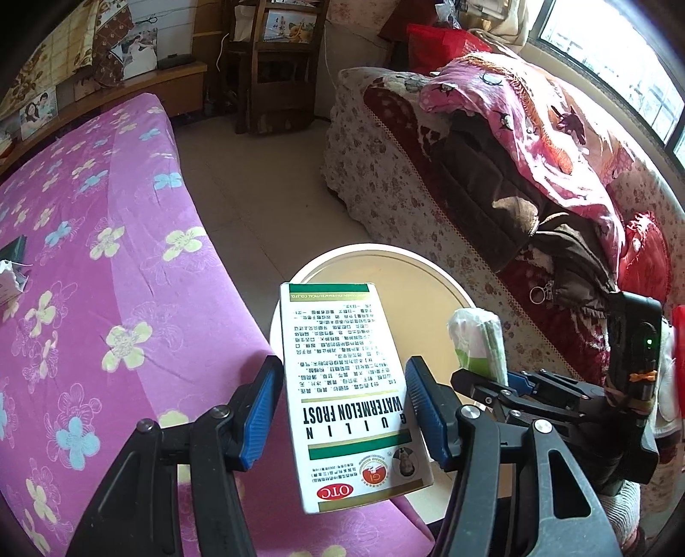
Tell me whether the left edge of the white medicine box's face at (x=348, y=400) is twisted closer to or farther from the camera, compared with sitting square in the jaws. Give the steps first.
Normal (right, down, forward): [0.19, -0.66, -0.73]
Line between the fingertips: [1.00, 0.01, 0.02]
Result: closer to the camera
